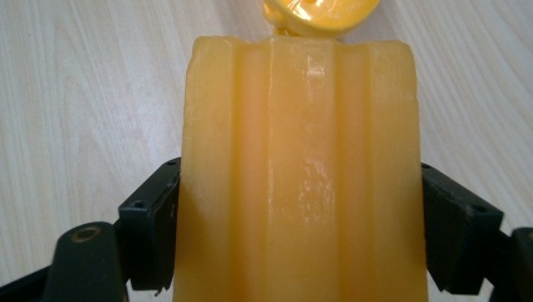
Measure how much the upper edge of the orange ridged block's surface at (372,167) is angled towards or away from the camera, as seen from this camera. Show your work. Normal (right, down, forward): x=-0.01, y=-0.11, z=-0.99
Result: 3° away.
